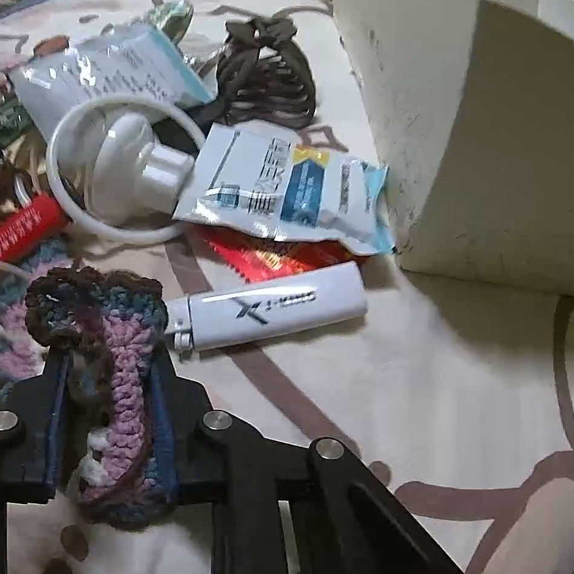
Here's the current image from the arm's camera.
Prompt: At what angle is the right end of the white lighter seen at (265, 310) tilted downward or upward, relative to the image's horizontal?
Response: 13 degrees upward

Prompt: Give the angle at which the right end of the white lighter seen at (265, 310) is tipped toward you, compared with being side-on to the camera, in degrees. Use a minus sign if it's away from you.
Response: -6

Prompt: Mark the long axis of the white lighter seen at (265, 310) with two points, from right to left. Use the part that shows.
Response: (363, 284) and (166, 331)

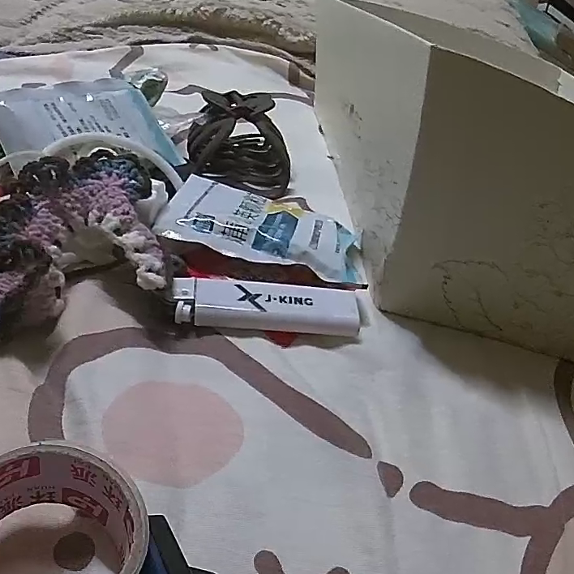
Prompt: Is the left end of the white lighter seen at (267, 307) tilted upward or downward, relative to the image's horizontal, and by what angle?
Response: 5 degrees upward

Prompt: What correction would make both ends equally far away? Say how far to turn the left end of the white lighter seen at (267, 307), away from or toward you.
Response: Turn it 7 degrees away from me

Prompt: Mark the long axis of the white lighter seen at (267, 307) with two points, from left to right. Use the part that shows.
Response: (167, 300) and (367, 317)

